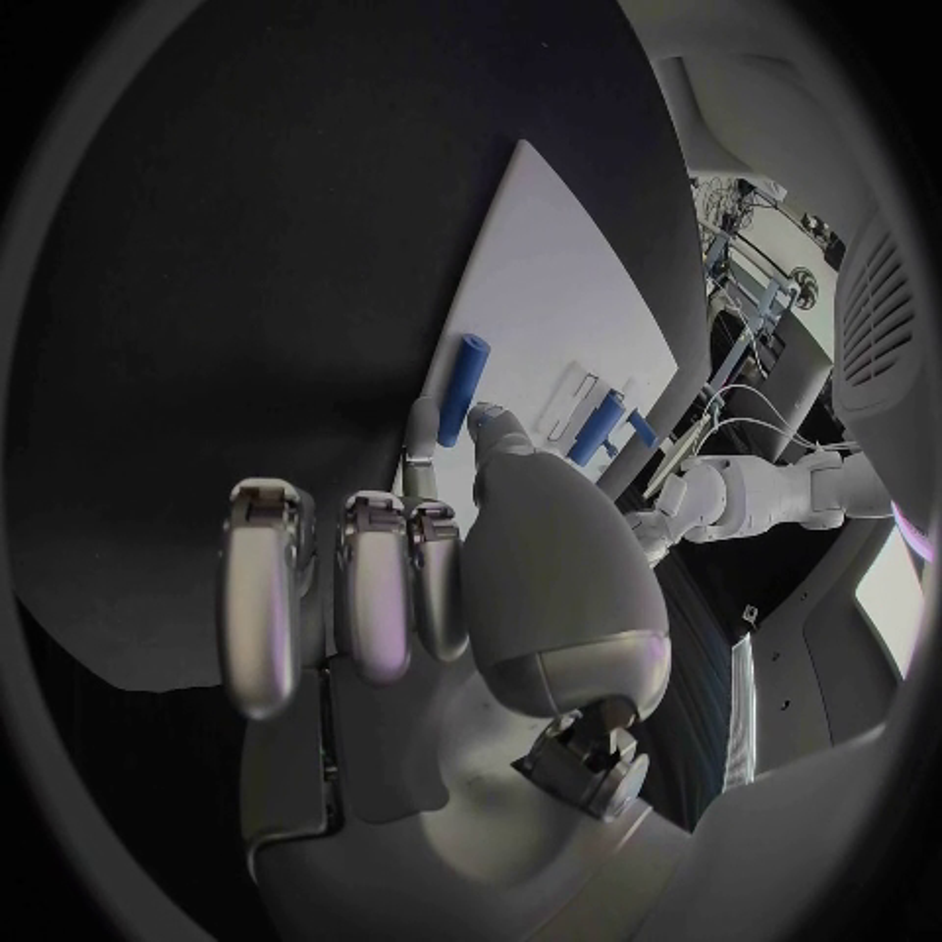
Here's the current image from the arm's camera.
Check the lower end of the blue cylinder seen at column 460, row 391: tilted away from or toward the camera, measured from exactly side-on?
Away
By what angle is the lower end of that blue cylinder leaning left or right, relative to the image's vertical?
18 degrees left
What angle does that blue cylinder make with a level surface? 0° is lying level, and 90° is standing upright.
2 degrees
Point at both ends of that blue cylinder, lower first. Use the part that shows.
column 442, row 445 and column 478, row 336
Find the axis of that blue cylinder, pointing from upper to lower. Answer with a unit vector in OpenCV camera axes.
[-0.37, 0.72, 0.59]
